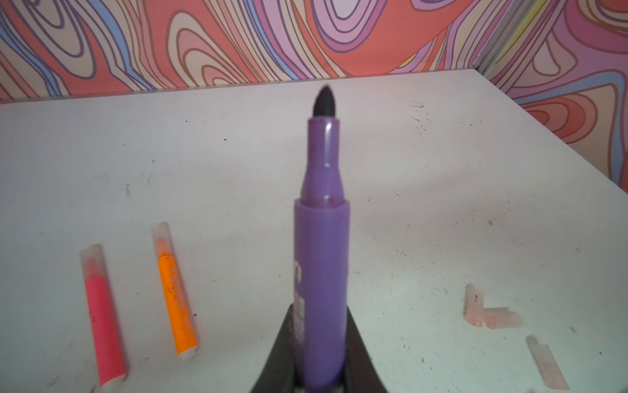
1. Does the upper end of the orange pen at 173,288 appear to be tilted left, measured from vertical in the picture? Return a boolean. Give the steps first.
Ends: upper 157,223; lower 190,358
Result: True
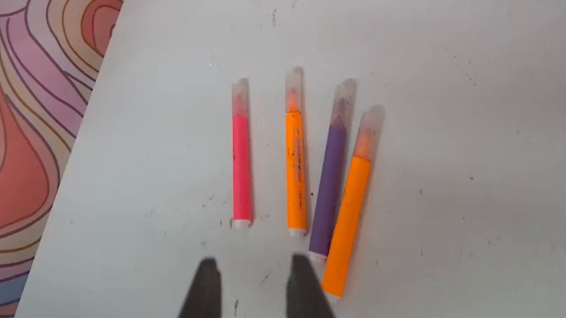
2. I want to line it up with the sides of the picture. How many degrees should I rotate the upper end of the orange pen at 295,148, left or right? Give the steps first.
Ends: upper 292,68; lower 298,235
Result: Turn it right by 2 deg.
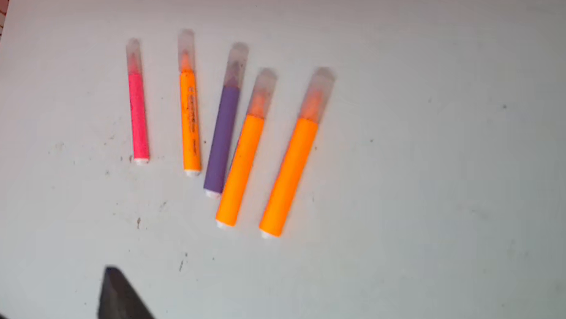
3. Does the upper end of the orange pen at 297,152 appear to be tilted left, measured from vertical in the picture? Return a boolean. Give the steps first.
Ends: upper 327,68; lower 268,235
Result: False
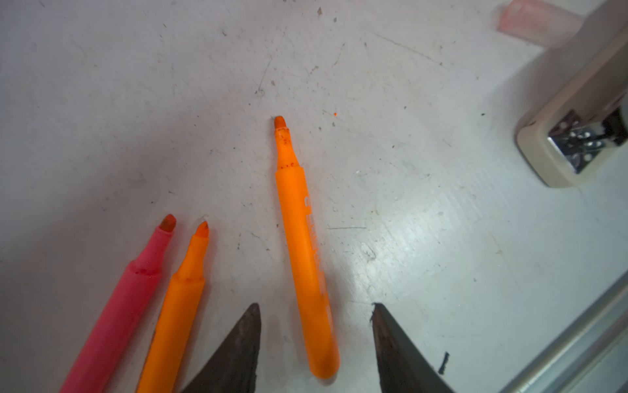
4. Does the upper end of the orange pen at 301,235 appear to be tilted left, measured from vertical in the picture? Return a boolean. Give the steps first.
Ends: upper 280,115; lower 327,378
Result: True
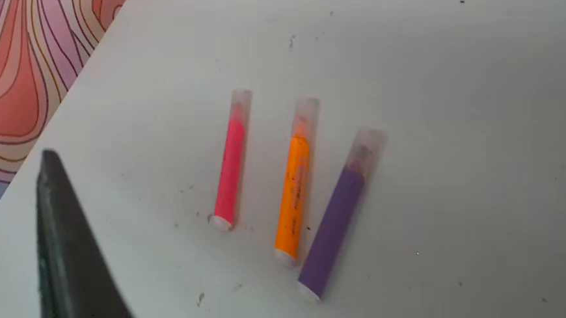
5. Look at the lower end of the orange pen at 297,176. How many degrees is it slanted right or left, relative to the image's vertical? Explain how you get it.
Ends: lower 286,264; upper 307,96
Result: Left by 7 deg.
